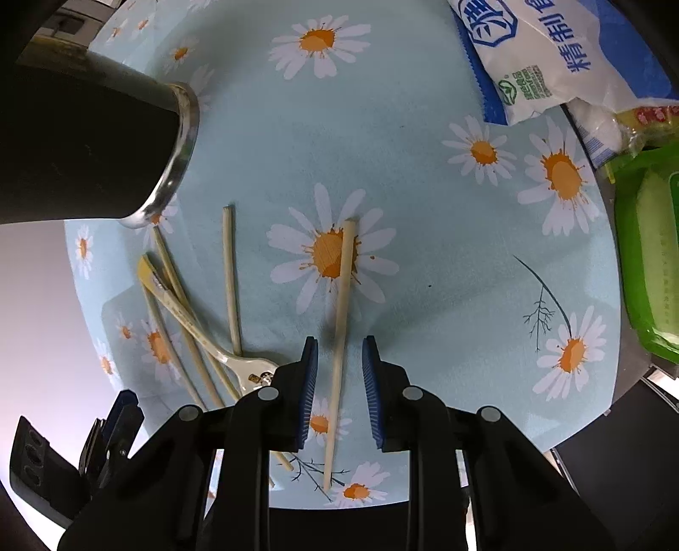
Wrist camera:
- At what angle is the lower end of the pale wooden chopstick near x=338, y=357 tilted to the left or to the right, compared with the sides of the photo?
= To the left by 5 deg.
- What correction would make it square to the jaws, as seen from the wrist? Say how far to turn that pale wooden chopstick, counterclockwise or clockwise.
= Turn it counterclockwise by 4 deg.
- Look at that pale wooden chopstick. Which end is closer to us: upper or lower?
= The upper end.
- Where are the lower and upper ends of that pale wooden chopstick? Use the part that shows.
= x=325, y=491 and x=349, y=220
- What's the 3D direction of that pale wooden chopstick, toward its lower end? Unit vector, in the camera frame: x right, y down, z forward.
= [-0.08, 0.99, 0.15]
